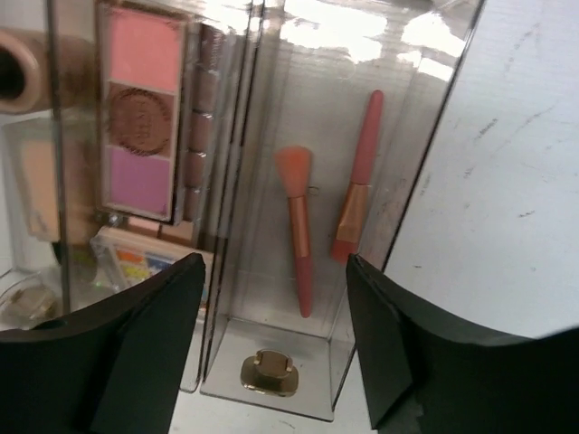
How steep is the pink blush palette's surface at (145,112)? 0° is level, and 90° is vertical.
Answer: 2 degrees
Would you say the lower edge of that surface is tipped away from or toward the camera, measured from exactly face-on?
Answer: away from the camera
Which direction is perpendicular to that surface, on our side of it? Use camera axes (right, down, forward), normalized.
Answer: x=-0.07, y=0.42, z=-0.91
